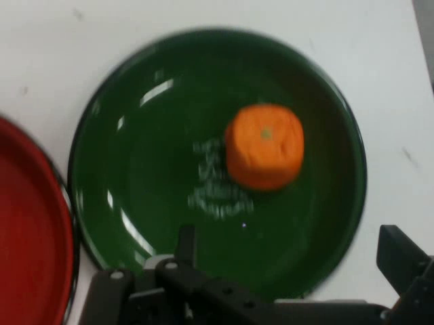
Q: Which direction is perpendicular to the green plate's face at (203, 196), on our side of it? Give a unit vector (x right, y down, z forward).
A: x=0.01, y=-0.14, z=-0.99
